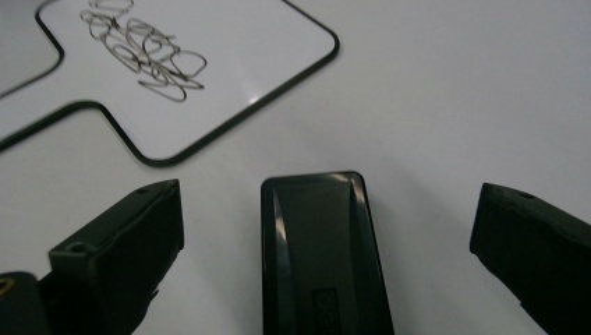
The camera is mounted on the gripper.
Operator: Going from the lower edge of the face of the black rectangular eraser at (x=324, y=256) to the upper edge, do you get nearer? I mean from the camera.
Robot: no
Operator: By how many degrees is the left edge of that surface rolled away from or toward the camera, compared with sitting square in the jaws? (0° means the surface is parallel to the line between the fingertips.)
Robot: away by 4 degrees
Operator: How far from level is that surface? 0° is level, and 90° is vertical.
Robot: 2 degrees
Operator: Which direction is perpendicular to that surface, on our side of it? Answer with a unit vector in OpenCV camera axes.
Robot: [-0.05, -0.48, -0.88]
